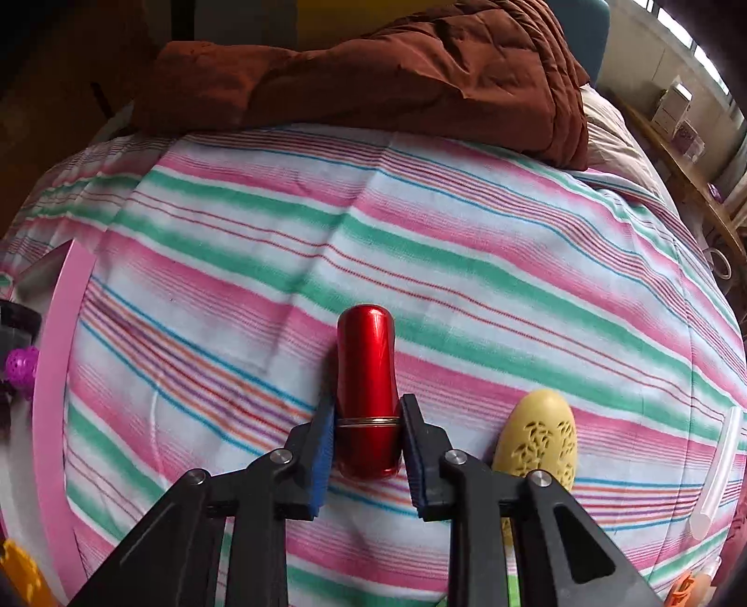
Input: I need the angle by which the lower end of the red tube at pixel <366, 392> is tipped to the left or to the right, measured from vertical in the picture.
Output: Right by 3 deg.
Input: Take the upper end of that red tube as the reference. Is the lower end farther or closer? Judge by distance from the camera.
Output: Closer.
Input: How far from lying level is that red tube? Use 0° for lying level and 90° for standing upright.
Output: 3 deg.
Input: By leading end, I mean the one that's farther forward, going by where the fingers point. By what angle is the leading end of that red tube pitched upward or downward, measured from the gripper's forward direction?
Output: Up by 52 deg.
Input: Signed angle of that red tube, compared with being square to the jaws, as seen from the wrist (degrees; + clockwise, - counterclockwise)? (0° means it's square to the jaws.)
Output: -4
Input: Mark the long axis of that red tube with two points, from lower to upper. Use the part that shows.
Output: <371, 479> and <362, 304>
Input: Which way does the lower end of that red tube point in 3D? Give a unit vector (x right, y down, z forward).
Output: x=0.06, y=0.89, z=-0.46
